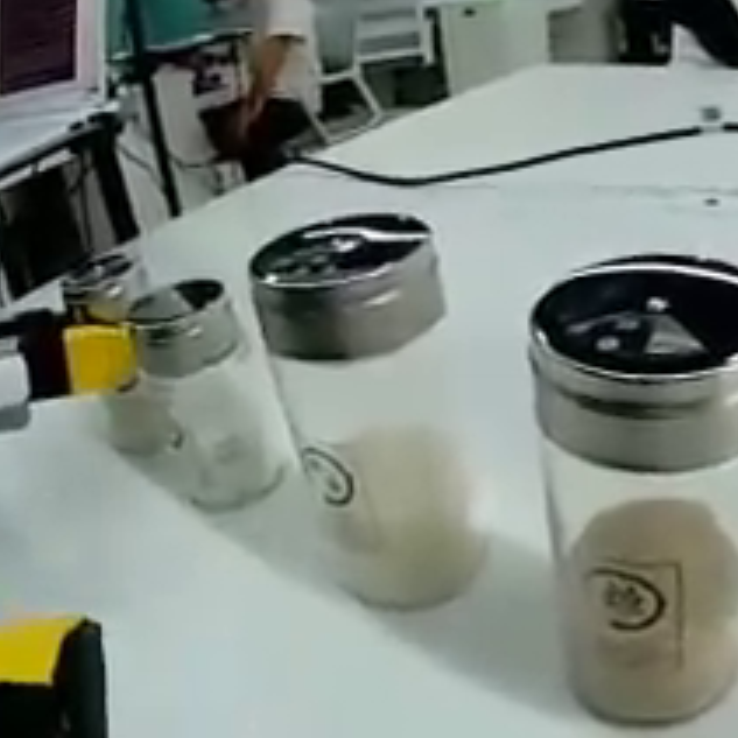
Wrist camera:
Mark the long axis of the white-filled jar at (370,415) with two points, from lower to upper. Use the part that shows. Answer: (413,608) and (335,219)
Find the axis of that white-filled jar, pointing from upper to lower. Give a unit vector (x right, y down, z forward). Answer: x=0.16, y=0.87, z=0.46
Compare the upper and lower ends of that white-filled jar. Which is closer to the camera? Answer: the upper end
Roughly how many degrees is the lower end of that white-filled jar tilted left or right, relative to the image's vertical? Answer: 11 degrees right
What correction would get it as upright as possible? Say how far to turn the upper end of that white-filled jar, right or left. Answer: turn it 3 degrees left
